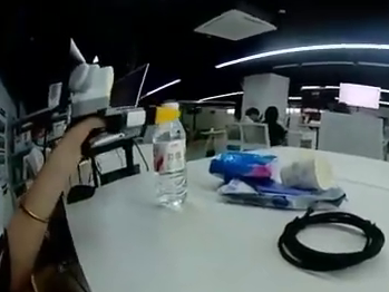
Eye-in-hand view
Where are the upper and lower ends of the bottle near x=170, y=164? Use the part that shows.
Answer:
x=169, y=121 and x=174, y=208
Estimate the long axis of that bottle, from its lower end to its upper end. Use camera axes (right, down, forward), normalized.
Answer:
(-0.07, -1.00, -0.03)
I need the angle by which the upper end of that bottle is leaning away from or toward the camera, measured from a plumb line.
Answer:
3° away from the camera
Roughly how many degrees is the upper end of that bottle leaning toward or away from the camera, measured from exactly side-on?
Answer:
6° toward the camera
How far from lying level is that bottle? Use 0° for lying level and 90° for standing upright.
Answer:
87°
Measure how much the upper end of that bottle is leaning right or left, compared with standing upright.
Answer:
0°
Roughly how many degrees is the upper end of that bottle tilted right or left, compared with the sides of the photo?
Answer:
4° left
